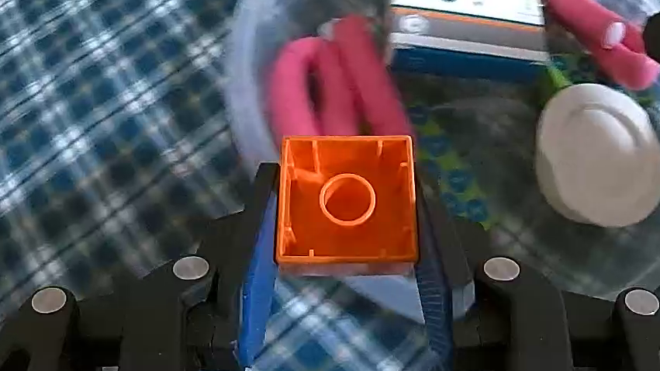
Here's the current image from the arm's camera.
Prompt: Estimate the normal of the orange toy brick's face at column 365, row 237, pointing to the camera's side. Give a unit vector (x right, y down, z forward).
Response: x=-0.06, y=-0.27, z=-0.96

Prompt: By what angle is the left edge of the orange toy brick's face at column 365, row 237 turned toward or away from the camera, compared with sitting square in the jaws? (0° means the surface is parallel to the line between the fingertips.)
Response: away by 3°

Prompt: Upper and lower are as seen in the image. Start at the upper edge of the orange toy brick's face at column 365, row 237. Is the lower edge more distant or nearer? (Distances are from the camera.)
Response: nearer

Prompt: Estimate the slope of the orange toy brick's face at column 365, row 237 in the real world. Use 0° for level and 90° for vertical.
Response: 9°

